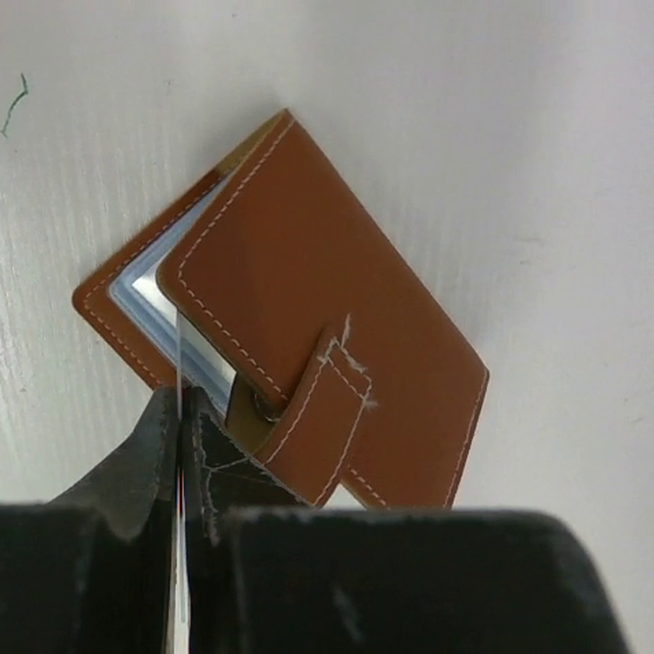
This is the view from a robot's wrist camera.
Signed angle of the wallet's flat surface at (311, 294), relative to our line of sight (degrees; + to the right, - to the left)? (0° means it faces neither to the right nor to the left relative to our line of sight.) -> 45
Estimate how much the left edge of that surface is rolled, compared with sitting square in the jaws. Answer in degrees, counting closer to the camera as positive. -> 32
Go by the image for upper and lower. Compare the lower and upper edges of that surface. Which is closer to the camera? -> lower
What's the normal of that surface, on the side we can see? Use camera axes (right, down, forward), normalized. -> [0.71, -0.17, -0.69]
